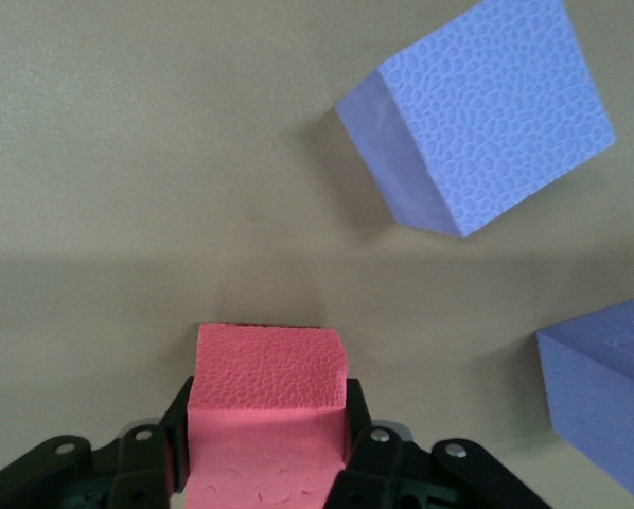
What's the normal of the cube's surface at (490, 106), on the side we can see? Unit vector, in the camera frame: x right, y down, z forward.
x=0.16, y=0.15, z=-0.97
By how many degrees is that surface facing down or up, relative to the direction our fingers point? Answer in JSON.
{"direction": "down", "degrees": 5}
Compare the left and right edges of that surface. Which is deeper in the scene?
right
